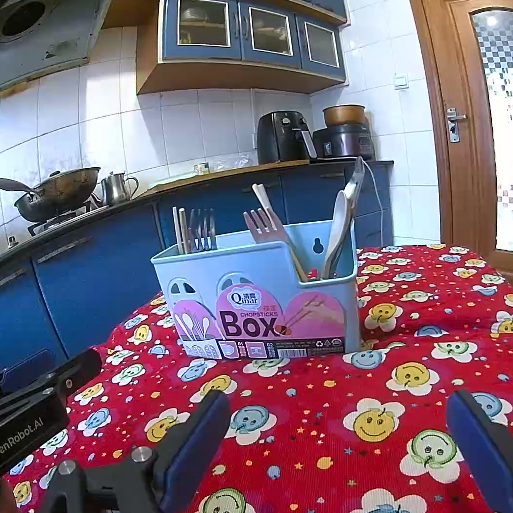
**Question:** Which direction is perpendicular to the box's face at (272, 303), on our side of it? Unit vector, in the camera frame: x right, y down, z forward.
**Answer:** x=-0.27, y=0.31, z=-0.91

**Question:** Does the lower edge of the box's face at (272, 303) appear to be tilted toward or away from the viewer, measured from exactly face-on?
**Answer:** Away.

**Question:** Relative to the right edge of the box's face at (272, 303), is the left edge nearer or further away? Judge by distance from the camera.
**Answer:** Further away.

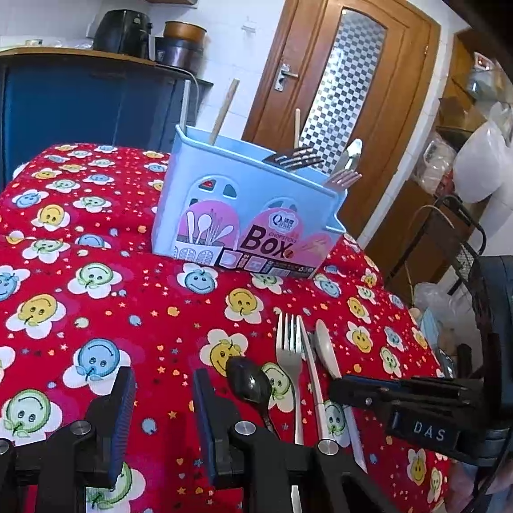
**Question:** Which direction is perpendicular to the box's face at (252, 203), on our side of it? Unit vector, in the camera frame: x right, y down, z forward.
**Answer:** x=0.27, y=0.62, z=-0.74

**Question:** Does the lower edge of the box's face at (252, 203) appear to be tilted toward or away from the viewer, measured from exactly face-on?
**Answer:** Away.

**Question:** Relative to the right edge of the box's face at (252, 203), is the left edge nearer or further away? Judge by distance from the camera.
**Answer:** Nearer.

